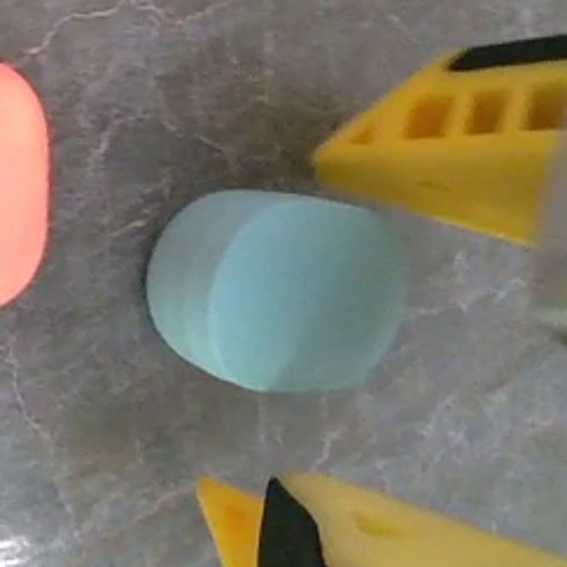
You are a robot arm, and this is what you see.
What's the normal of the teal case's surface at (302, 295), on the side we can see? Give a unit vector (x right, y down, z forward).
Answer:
[0.68, 0.24, -0.69]
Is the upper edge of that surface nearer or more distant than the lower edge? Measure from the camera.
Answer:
nearer
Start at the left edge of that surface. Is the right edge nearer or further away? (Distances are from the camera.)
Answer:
further away
